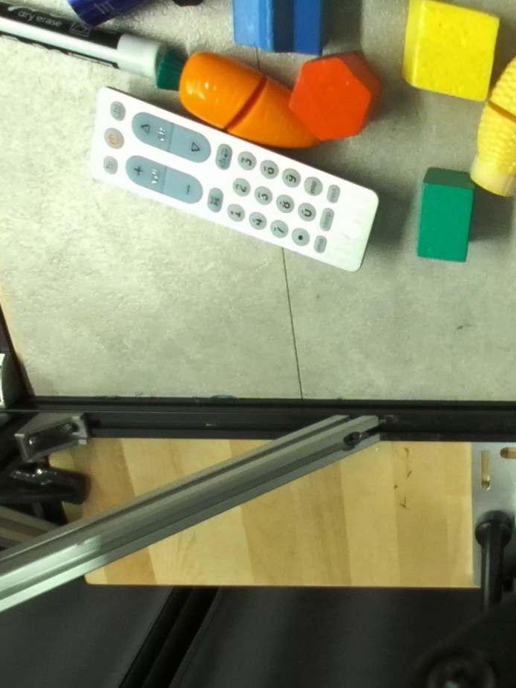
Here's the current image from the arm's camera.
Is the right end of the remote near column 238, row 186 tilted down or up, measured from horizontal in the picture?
down
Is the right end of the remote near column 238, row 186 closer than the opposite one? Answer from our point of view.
yes
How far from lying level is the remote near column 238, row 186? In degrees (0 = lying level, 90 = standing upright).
2 degrees
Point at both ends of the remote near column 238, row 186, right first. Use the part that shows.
column 369, row 239 and column 88, row 126
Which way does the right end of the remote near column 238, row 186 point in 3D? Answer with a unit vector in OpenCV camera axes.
[0.92, 0.35, -0.17]
